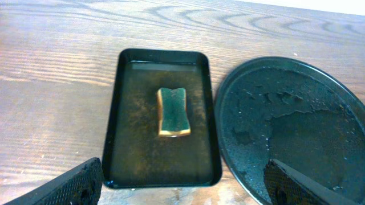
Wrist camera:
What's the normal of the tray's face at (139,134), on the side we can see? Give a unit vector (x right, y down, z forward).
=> (0.11, -0.47, -0.88)
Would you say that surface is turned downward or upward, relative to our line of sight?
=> Up
